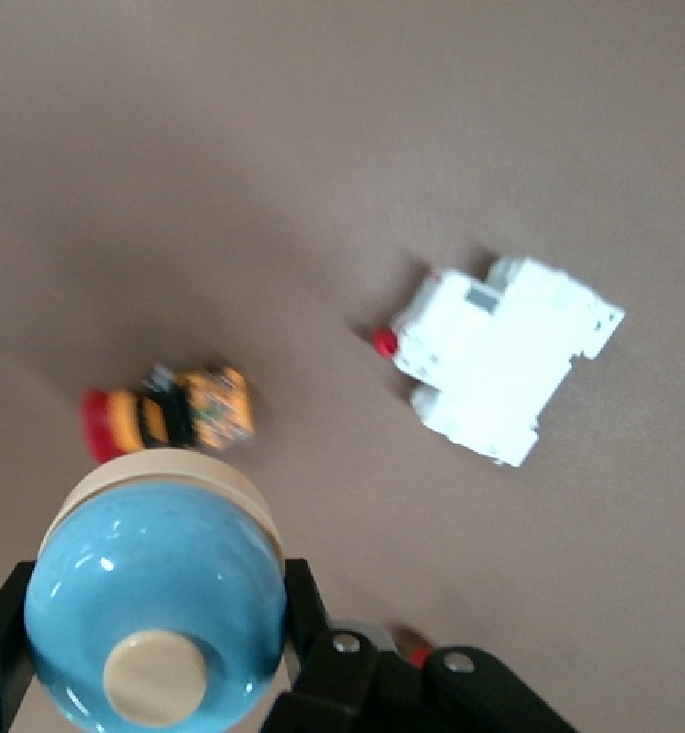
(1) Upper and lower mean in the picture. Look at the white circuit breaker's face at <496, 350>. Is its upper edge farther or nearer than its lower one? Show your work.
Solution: Normal (right, down, forward): x=0.03, y=0.20, z=-0.98
Result: nearer
